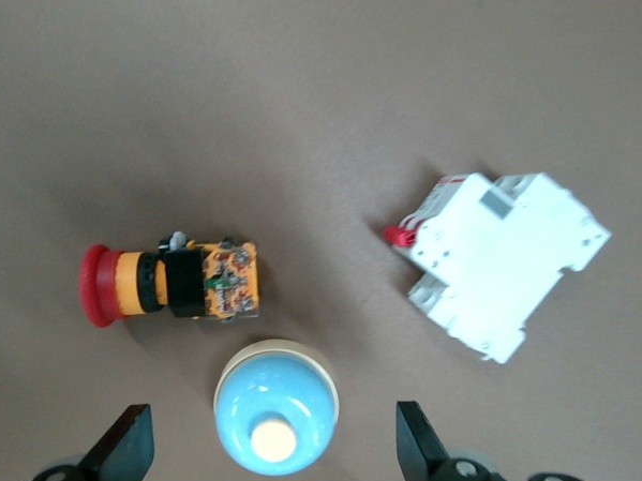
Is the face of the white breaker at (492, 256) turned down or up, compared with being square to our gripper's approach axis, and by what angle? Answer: 2 degrees down
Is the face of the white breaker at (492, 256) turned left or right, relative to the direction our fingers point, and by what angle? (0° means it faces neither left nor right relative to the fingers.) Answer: 0 degrees
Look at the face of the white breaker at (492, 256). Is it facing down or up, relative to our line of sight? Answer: down
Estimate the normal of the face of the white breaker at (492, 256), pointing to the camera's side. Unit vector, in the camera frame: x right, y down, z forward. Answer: (0.06, 0.10, -0.99)
